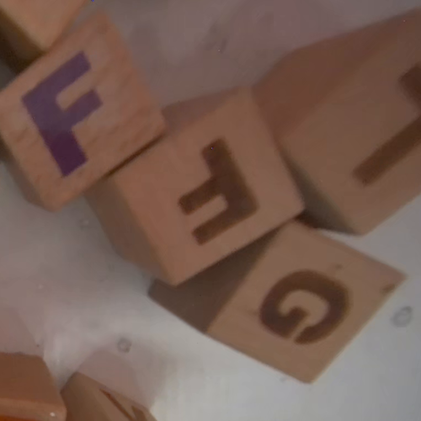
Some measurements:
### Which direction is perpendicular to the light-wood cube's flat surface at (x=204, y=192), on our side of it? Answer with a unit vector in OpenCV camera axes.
[0.51, 0.12, -0.85]

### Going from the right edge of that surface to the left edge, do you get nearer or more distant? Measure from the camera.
nearer

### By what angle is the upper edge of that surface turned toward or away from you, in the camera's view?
toward me by 6°

